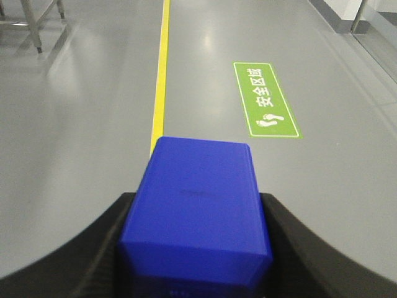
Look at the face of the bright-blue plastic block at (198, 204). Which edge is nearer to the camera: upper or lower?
Lower.
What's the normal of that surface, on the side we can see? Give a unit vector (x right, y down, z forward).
x=0.06, y=-0.90, z=-0.44
